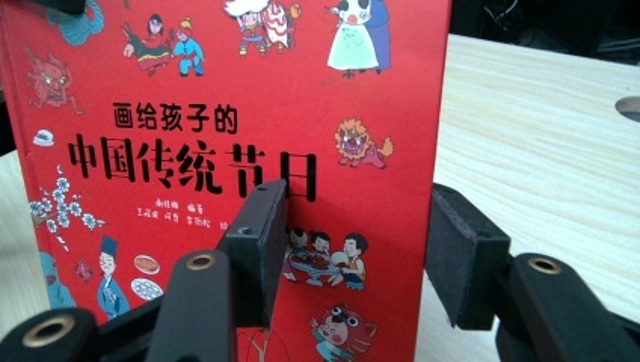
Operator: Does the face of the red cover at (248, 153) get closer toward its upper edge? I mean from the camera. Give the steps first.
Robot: Normal (right, down, forward): x=-0.31, y=0.21, z=-0.93
Result: Yes.
